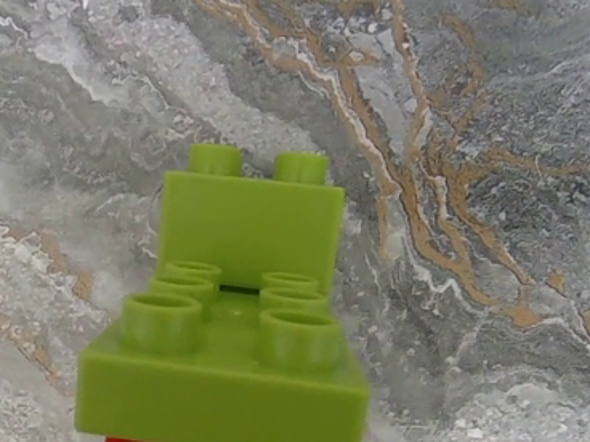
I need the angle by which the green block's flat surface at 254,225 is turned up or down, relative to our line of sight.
up by 6 deg
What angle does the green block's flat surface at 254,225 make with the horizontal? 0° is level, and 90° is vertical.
4 deg
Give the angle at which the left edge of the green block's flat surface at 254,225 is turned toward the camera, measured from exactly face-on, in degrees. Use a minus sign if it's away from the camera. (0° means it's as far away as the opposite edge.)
3
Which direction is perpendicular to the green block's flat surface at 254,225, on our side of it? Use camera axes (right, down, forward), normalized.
x=0.11, y=-0.11, z=-0.99
